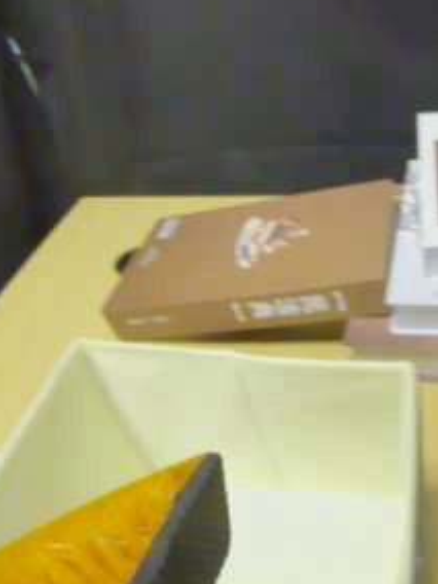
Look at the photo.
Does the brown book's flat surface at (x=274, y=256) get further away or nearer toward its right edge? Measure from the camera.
Nearer.
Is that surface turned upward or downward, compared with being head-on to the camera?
Up.
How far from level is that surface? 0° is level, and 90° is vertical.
7°.
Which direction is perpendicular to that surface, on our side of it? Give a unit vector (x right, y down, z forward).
x=-0.32, y=-0.77, z=-0.56
